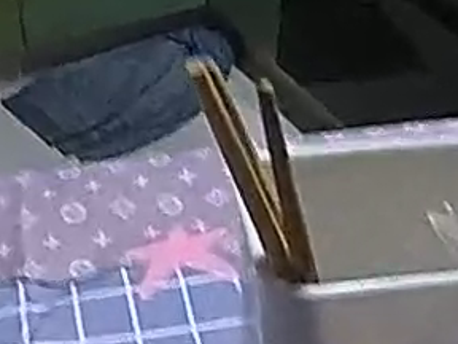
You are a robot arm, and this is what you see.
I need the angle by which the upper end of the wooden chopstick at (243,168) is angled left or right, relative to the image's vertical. left by 22 deg
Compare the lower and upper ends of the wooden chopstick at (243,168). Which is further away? the lower end
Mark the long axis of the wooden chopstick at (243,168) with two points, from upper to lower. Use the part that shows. (198,57) and (289,280)
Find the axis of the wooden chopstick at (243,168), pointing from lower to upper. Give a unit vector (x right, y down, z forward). [-0.29, -0.68, -0.68]
